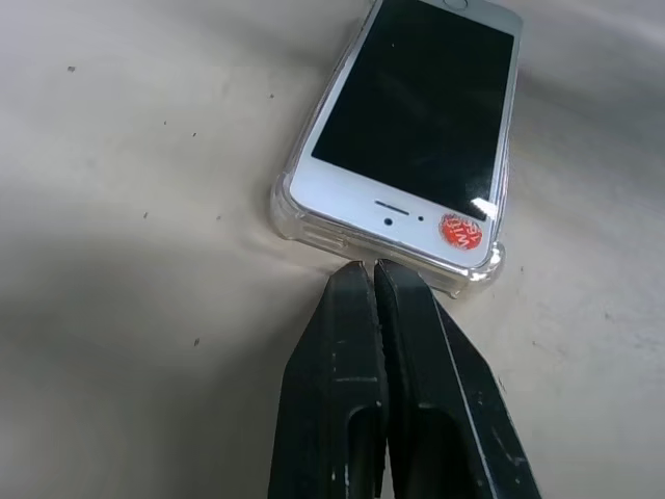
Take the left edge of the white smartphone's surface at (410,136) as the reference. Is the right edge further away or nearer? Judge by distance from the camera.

further away

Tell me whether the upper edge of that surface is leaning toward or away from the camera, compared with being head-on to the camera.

away

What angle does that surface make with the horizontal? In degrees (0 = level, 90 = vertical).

4 deg

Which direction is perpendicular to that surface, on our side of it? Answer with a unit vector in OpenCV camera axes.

[0.15, -0.44, -0.89]

